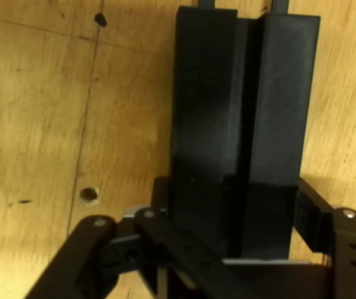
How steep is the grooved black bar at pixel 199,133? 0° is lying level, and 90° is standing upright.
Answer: 1°
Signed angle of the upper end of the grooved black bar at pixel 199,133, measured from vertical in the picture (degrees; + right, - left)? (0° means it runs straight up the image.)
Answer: 2
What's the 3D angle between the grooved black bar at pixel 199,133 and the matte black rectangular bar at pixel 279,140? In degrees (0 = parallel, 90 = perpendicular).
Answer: 2°
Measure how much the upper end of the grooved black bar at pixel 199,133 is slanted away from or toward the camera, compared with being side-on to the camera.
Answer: Toward the camera by 10°
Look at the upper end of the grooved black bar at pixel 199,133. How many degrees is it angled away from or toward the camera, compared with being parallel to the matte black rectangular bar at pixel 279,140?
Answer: 0°
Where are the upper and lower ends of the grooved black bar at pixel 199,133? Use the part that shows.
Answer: 204,6 and 195,254
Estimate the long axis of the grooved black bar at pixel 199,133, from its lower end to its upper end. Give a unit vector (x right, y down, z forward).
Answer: x=0.02, y=-0.98, z=-0.20
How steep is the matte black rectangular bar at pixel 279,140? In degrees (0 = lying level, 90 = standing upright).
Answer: 2°
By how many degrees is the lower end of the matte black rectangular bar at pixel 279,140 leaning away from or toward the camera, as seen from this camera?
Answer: Away from the camera by 10°
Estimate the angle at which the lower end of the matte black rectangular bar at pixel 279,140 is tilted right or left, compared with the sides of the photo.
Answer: Left by 7°
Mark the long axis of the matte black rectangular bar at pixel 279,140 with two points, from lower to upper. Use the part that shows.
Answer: 264,261 and 296,12
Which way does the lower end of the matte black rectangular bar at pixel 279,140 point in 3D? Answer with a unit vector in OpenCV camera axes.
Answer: x=-0.05, y=0.98, z=0.21
